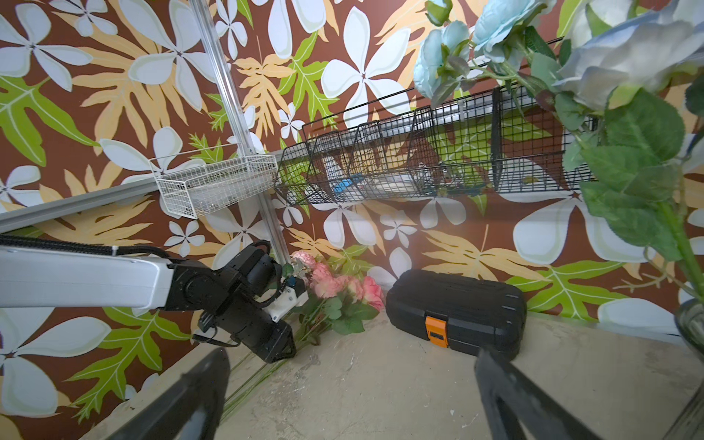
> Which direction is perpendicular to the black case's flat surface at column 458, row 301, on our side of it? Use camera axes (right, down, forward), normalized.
x=-0.23, y=-0.92, z=-0.31
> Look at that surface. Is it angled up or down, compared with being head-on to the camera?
Up
